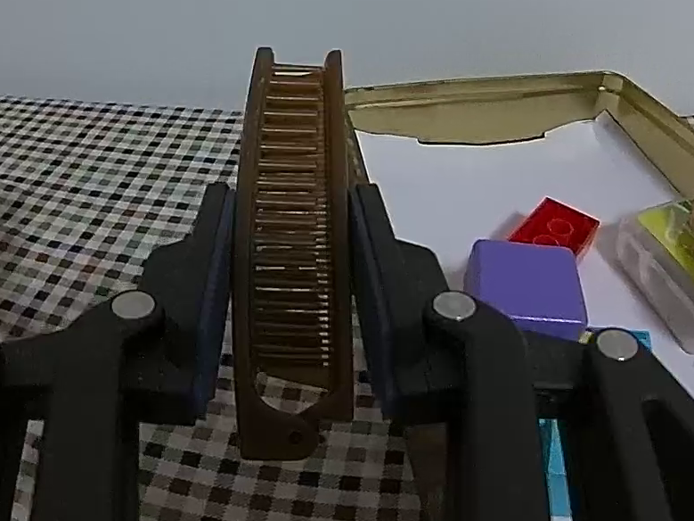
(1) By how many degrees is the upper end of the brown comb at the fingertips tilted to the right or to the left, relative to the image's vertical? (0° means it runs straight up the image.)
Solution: to the left by 1 deg
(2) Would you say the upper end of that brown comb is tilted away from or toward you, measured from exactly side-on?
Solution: away from me
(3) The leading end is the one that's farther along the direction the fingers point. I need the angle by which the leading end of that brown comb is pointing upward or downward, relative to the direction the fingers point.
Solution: upward by 37 deg
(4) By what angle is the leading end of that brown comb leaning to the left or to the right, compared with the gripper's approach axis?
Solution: 0 deg
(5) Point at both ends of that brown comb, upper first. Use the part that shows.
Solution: <293, 48> and <297, 459>
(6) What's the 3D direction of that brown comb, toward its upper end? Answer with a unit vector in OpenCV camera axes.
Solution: x=-0.05, y=-0.95, z=0.29
